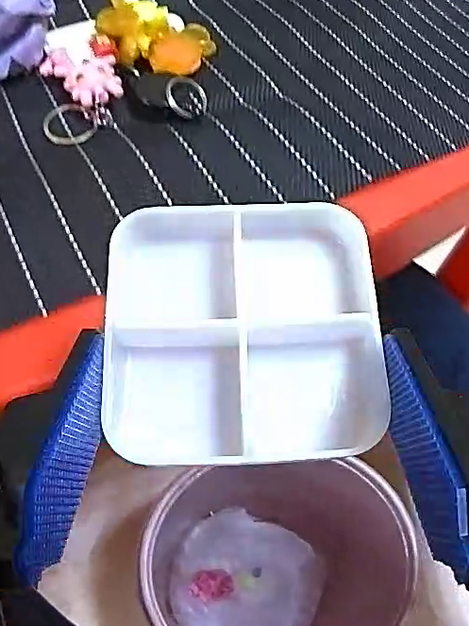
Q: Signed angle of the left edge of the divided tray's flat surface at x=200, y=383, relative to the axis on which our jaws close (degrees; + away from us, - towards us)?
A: -5
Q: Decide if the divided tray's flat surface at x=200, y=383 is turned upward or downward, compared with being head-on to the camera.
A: Up
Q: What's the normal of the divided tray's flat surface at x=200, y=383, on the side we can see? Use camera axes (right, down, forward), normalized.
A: (0.08, -0.39, -0.92)
